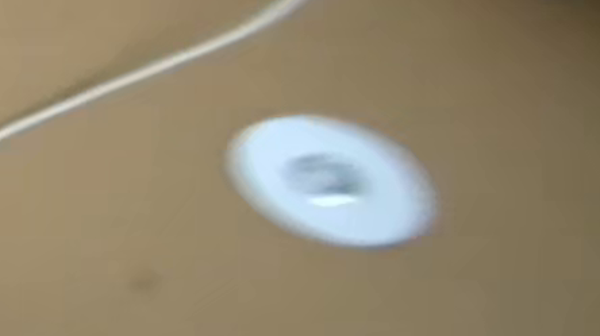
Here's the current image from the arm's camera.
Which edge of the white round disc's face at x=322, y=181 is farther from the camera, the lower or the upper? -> Upper
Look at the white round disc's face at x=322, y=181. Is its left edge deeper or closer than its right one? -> Closer
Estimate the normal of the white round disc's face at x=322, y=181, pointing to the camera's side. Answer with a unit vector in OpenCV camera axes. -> [0.31, -0.58, -0.76]
